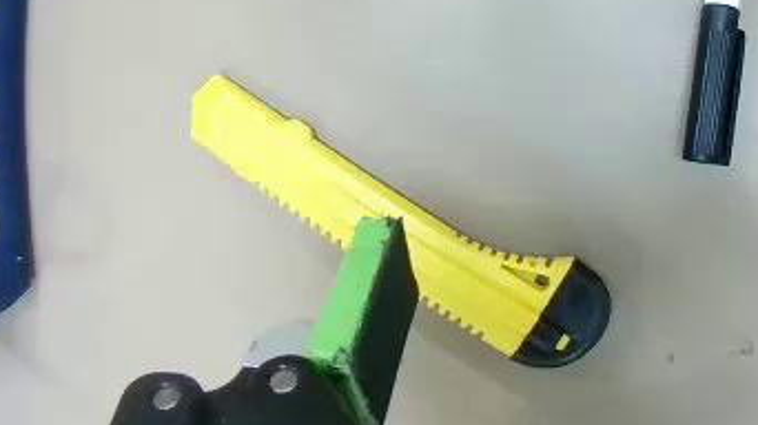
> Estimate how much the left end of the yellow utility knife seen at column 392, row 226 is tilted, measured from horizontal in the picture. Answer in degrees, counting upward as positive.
31
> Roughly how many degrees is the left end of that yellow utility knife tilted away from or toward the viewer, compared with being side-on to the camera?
Away from the viewer by 6 deg
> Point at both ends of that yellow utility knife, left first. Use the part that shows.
column 193, row 98 and column 598, row 340
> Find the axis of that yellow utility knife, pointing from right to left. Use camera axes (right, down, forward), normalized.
(-0.85, -0.51, 0.12)
